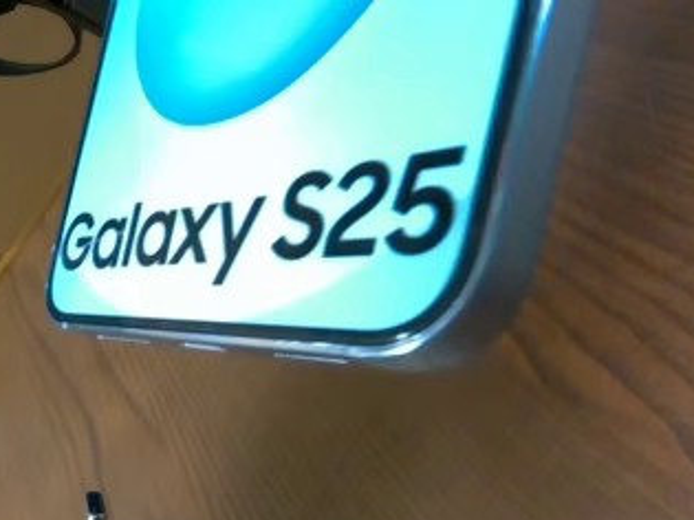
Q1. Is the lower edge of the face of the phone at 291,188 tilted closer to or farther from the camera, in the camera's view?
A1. Closer

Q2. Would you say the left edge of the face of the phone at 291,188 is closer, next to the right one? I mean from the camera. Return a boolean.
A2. False

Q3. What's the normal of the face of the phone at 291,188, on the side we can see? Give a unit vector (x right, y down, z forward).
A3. (-0.61, -0.31, -0.73)

